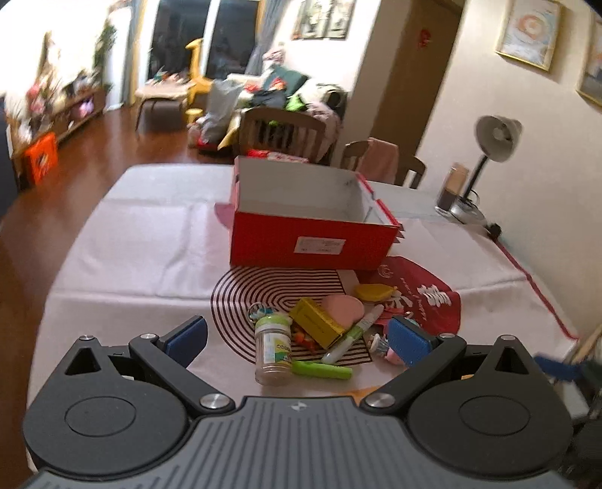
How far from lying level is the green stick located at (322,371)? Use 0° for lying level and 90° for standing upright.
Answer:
1 deg.
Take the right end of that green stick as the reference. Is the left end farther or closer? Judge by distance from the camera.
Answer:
Closer.
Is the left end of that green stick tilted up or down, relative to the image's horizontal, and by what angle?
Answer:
Up by 7 deg.
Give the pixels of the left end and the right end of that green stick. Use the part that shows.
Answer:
(291,366) and (352,374)
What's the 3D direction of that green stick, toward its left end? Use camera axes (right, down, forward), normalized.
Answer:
[-0.98, -0.20, -0.07]
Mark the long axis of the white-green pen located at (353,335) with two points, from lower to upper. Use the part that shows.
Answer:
(324,364) and (382,305)
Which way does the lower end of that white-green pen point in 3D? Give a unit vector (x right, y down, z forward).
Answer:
[-0.67, 0.36, -0.65]
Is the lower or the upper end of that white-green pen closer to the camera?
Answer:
The lower end.
